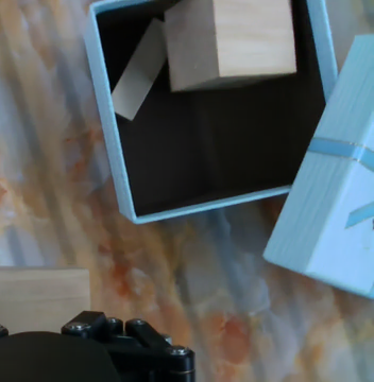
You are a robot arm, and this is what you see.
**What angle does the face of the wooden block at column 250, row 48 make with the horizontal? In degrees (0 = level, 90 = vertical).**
16 degrees

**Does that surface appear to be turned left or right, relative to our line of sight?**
right

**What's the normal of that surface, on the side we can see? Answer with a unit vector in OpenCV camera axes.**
x=0.51, y=0.02, z=-0.86

